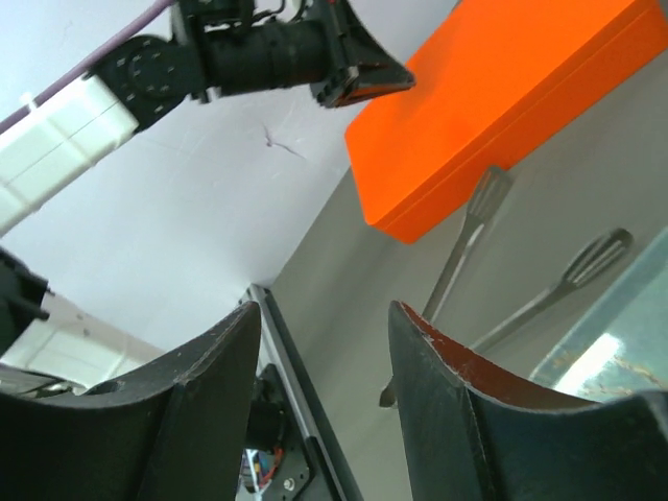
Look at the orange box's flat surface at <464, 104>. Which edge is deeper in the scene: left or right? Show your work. Normal (right, down, forward): x=-0.75, y=-0.35, z=-0.56
Result: Left
